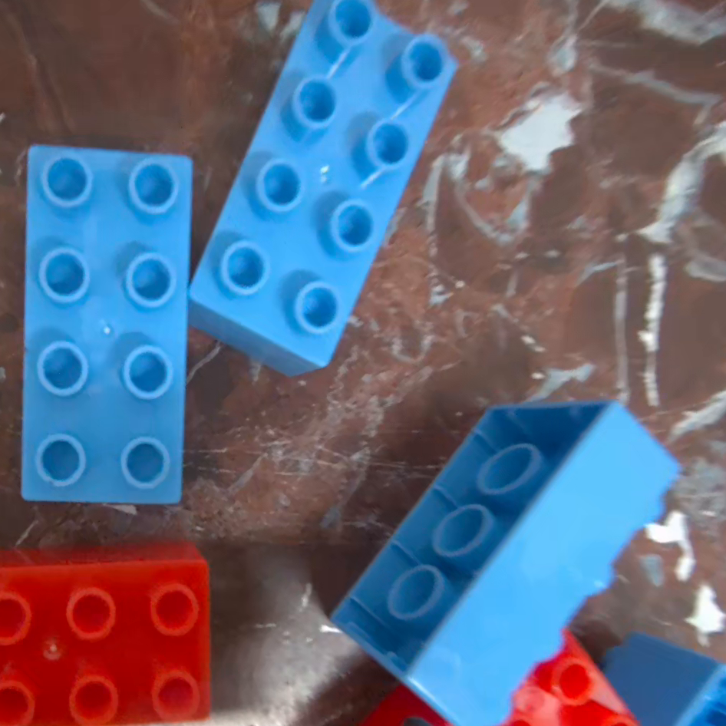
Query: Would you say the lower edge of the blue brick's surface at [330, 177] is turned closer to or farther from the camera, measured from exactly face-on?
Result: Closer.
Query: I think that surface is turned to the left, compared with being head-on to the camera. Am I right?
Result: Nope.
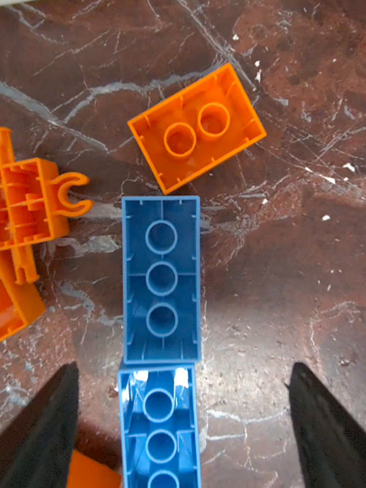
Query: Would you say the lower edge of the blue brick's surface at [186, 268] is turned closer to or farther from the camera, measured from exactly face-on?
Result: Farther.
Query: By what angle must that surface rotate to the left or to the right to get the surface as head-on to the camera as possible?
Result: Turn it 7 deg right.
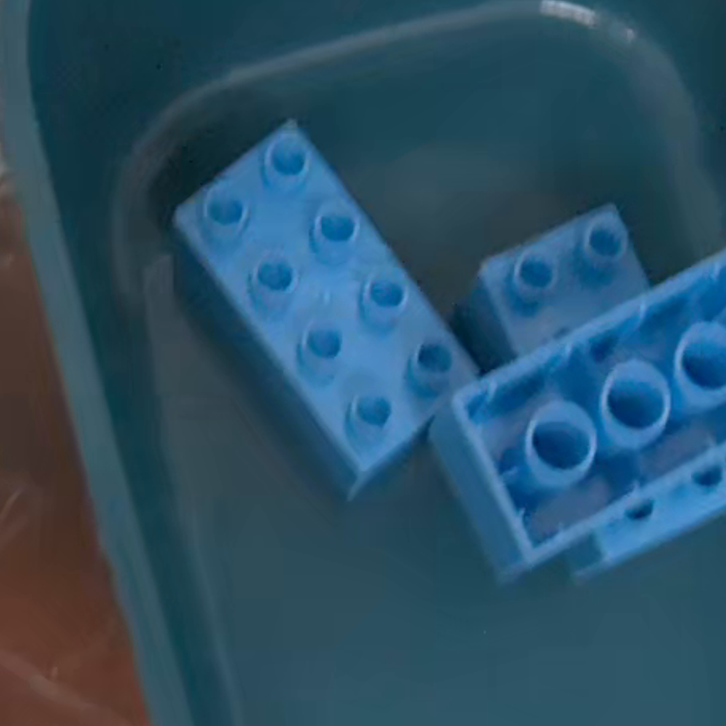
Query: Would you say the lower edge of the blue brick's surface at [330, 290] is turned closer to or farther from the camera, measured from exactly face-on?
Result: Closer.
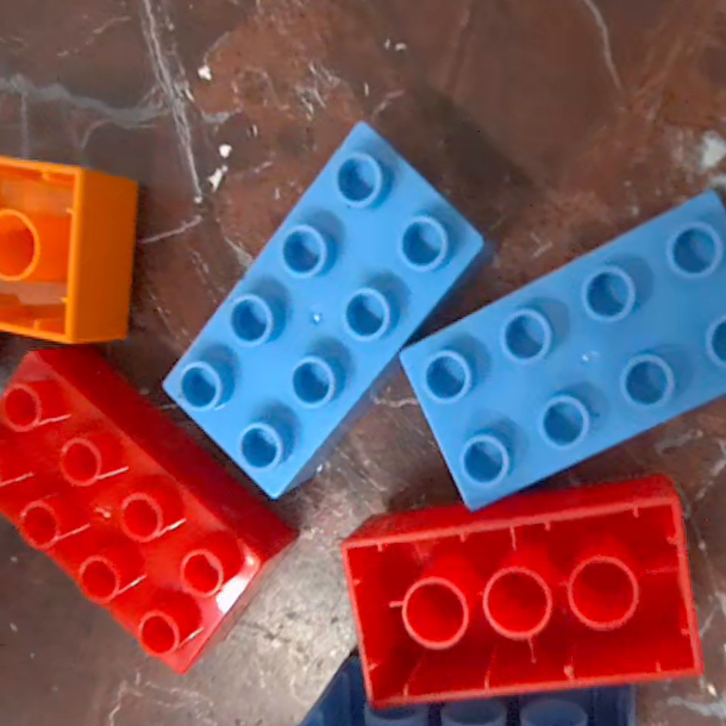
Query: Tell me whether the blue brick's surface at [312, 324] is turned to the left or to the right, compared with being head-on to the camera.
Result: Left.
